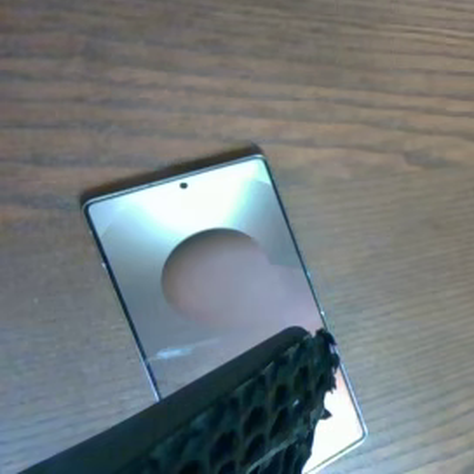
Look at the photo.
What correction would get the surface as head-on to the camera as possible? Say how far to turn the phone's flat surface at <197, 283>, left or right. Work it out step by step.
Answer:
Normal (right, down, forward): (0.23, 0.04, -0.97)
Result: turn it 11 degrees left
